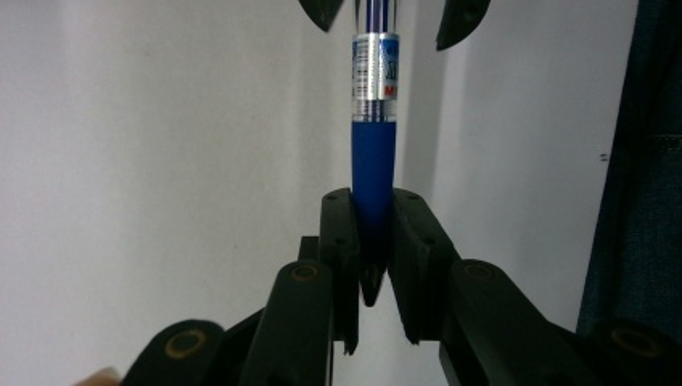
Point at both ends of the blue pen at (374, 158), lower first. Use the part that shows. (373, 304) and (375, 0)
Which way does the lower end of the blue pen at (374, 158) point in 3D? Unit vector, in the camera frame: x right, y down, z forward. (0.03, 0.94, 0.35)
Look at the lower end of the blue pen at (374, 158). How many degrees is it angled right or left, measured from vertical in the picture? 0 degrees
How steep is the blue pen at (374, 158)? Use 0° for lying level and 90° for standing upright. 13 degrees
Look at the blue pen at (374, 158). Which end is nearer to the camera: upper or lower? Upper
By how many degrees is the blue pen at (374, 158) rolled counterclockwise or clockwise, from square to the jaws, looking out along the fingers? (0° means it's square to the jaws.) Counterclockwise by 1 degree
